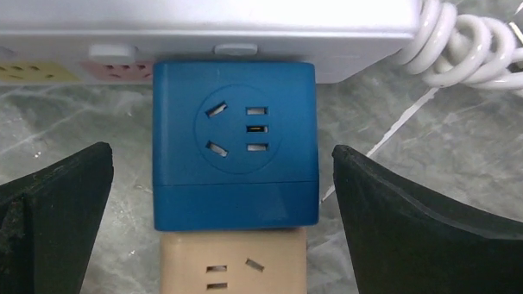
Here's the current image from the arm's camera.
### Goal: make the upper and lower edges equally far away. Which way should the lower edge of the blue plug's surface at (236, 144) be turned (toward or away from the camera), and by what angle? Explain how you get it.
Normal (right, down, forward): [0.16, 0.03, -0.99]
Result: turn it toward the camera by 1 degree

